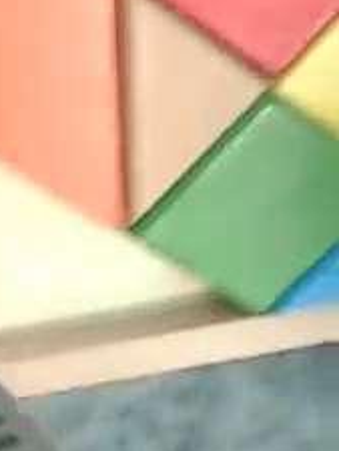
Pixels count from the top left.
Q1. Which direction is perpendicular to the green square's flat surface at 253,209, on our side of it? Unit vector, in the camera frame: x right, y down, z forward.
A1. [0.39, 0.49, -0.78]

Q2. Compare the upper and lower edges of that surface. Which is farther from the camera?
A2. the lower edge

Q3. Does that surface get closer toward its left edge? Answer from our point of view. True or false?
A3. true

